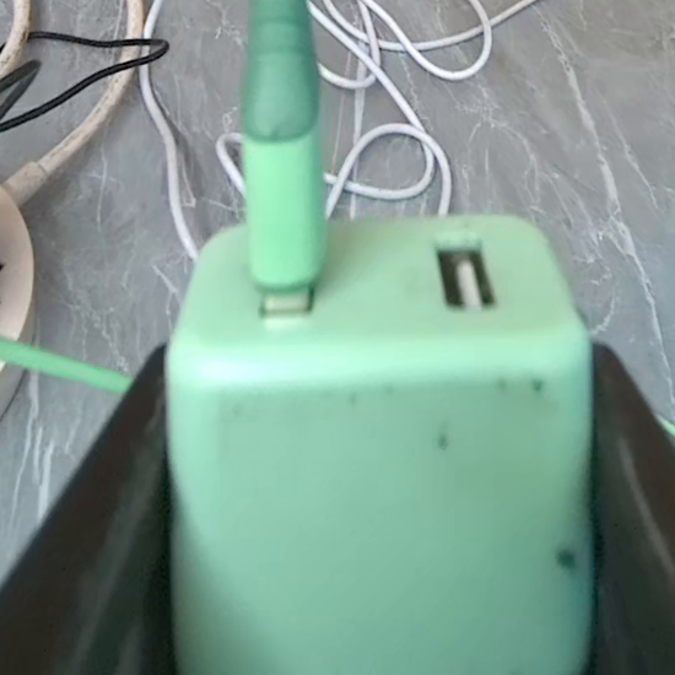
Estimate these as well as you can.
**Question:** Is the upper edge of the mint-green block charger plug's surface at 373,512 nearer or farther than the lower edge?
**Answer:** Nearer.

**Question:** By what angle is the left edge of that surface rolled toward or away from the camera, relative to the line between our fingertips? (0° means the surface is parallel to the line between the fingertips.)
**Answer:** Toward the camera by 2 deg.

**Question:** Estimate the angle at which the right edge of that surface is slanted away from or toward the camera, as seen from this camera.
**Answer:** Away from the camera by 3 deg.

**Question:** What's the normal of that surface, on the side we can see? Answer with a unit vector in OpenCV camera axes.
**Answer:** x=0.00, y=0.53, z=-0.85

